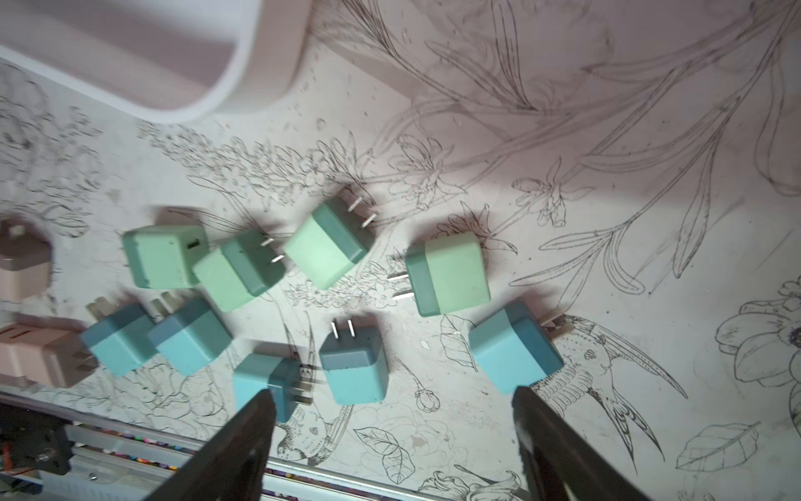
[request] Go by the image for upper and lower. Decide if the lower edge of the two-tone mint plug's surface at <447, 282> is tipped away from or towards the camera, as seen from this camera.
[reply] away
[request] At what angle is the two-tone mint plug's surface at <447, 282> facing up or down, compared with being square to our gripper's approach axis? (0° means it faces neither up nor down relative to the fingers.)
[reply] up by 9 degrees
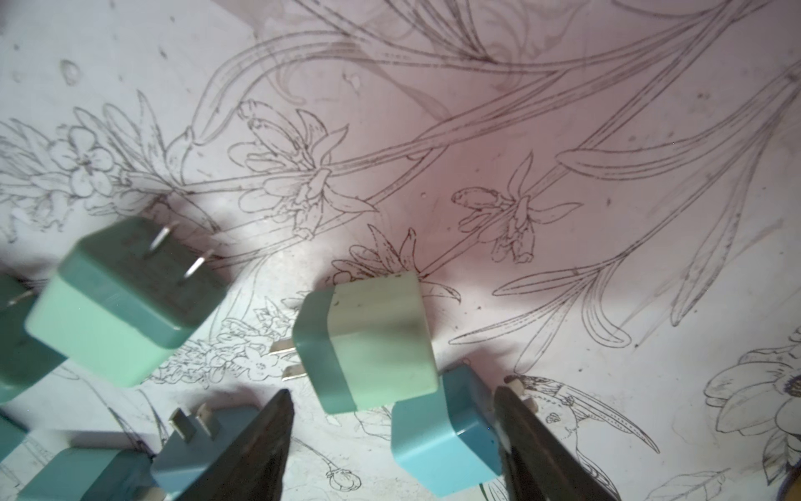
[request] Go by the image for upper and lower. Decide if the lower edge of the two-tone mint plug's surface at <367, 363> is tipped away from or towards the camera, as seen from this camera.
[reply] away
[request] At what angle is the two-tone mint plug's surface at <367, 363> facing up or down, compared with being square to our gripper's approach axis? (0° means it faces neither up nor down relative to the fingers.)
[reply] up by 5 degrees
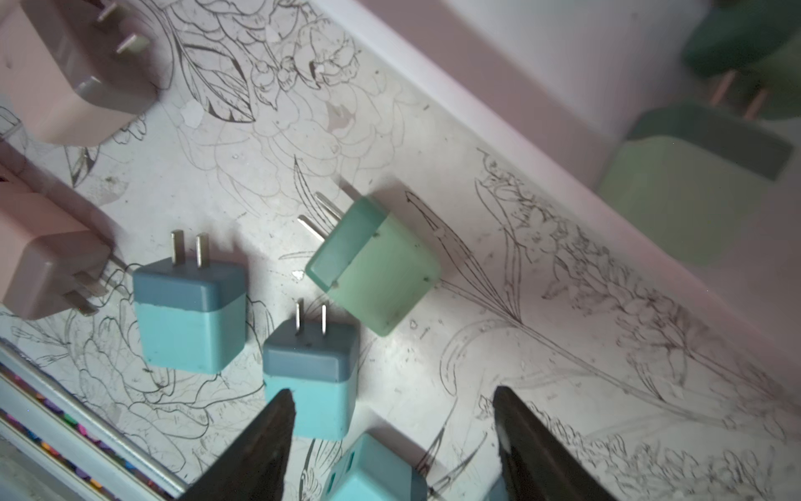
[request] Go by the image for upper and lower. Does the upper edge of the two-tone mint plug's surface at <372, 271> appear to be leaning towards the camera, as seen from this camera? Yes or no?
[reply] yes
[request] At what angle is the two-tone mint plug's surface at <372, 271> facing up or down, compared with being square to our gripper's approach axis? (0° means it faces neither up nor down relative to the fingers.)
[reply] up by 15 degrees
